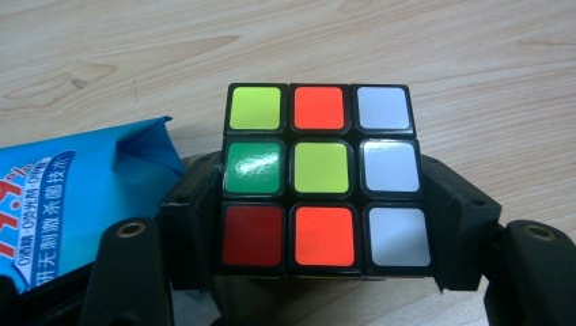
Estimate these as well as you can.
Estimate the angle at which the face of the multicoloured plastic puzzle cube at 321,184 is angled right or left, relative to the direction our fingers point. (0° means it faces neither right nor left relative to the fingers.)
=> left by 1°
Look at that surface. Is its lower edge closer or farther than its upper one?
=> closer
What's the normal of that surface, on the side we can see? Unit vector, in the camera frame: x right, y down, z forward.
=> x=-0.02, y=-0.36, z=-0.93
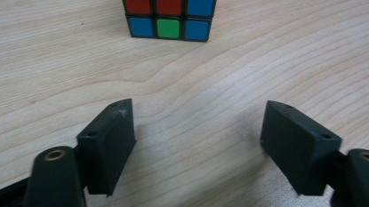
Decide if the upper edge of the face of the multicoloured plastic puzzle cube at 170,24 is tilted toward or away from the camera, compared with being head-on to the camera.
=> toward
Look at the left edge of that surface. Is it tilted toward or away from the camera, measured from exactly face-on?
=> away
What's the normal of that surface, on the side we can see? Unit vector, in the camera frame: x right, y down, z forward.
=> x=-0.08, y=0.86, z=-0.50
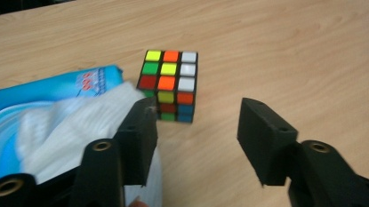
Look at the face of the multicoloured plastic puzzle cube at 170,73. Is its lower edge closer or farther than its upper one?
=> closer
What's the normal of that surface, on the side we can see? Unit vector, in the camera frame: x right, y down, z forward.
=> x=0.01, y=-0.55, z=-0.84
